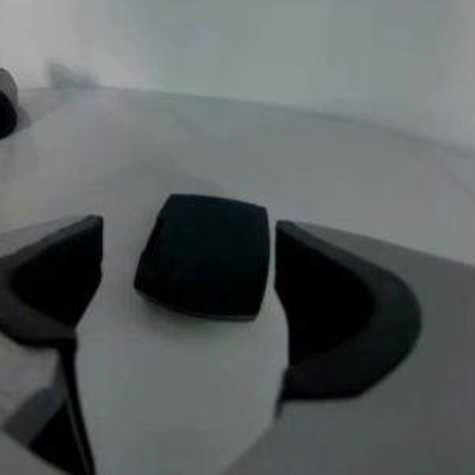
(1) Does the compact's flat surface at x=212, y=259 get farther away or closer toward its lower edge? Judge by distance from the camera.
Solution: closer
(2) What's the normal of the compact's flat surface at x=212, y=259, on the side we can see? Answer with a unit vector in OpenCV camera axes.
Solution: (0.06, -0.46, -0.89)
